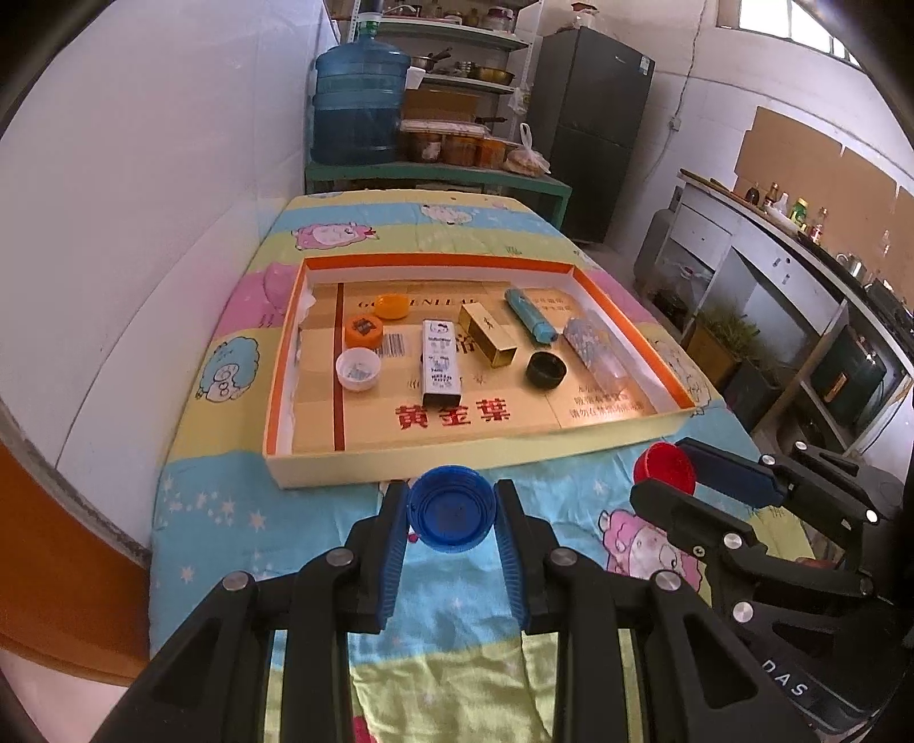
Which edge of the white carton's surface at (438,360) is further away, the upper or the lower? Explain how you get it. Normal (right, down, forward): x=0.18, y=-0.69, z=-0.70
Result: the upper edge
